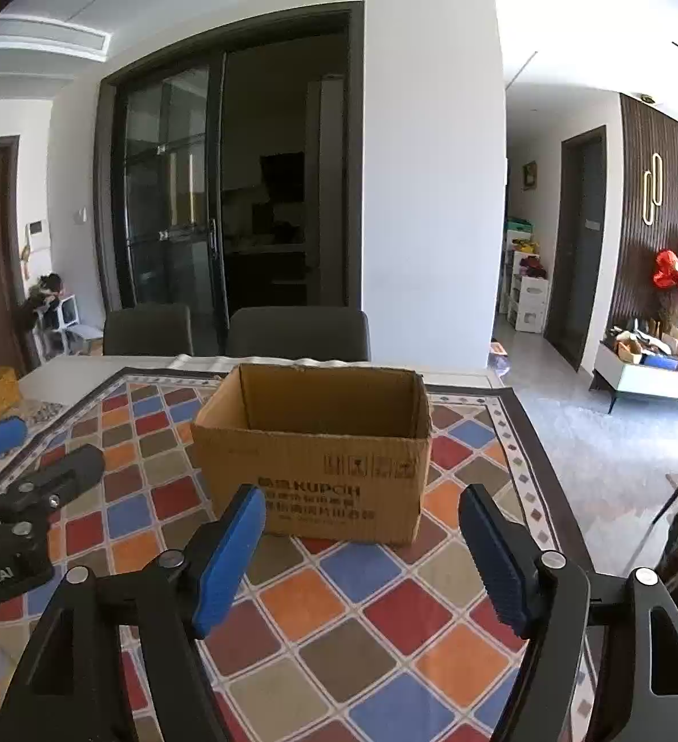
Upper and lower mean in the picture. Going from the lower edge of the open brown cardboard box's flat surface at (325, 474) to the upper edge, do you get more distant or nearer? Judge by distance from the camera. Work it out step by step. Normal (right, down, forward): x=-0.14, y=0.43, z=-0.89
Result: Nearer
